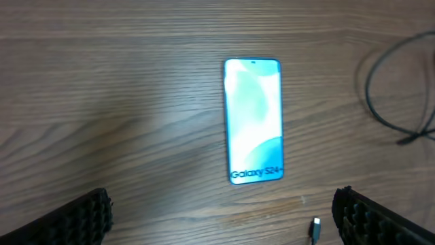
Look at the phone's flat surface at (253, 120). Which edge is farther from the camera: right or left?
The right edge.

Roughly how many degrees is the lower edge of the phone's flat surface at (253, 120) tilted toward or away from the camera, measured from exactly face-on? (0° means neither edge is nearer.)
Away from the camera by 2 degrees.

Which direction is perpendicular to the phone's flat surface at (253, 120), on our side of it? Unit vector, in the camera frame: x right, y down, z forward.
x=0.22, y=0.03, z=-0.97

